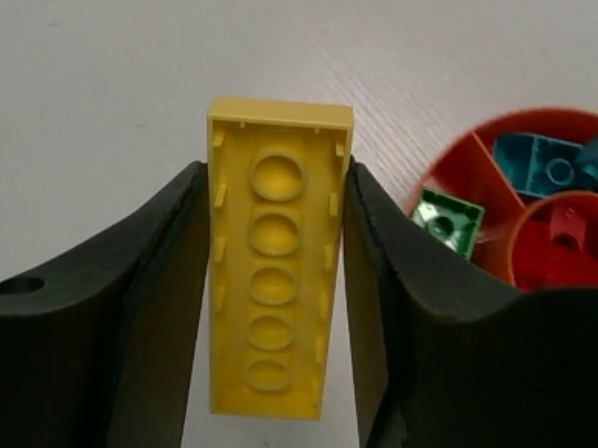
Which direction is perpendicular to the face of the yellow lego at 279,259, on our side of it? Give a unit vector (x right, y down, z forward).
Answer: x=-0.03, y=0.58, z=-0.82
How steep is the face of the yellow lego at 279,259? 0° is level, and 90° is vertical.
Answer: 40°.
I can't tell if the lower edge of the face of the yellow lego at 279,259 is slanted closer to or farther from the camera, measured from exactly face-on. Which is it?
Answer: Farther from the camera.
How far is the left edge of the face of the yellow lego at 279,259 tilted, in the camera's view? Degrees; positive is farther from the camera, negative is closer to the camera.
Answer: 4
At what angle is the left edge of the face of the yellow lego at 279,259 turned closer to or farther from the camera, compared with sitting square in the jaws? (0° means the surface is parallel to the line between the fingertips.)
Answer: Farther from the camera by 1°.
